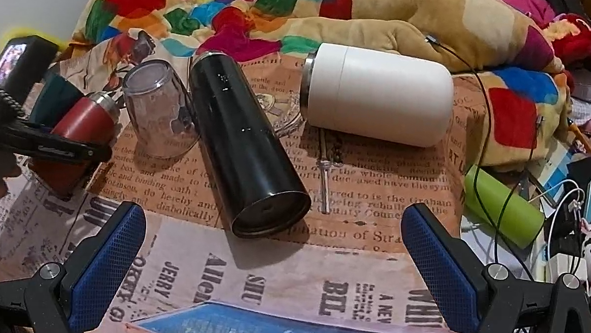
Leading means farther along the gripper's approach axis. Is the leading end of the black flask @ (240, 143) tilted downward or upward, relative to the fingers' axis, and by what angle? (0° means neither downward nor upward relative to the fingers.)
30 degrees upward
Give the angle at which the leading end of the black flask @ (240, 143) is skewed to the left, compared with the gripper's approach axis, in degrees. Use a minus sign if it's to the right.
23
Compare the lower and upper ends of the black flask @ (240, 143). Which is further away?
the upper end
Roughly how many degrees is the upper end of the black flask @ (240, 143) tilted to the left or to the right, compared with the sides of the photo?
21 degrees to the left
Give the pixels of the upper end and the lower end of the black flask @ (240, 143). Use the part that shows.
(206, 53) and (277, 233)
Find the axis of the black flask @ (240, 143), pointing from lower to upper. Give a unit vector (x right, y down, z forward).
[-0.39, -0.75, 0.53]
